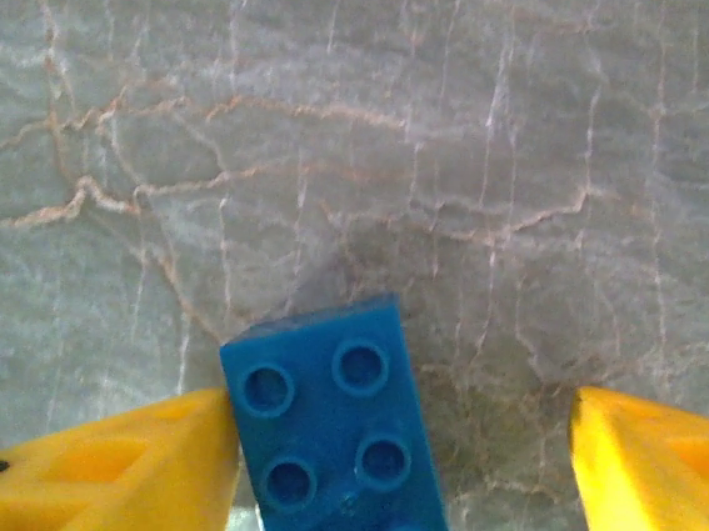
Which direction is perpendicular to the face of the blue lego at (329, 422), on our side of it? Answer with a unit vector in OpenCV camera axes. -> (-0.09, 0.11, -0.99)
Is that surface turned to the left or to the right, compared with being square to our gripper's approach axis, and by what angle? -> Right by 1 degree
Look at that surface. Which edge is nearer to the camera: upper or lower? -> Upper
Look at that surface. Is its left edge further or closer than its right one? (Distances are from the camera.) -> Further
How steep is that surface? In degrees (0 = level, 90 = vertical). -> 2 degrees
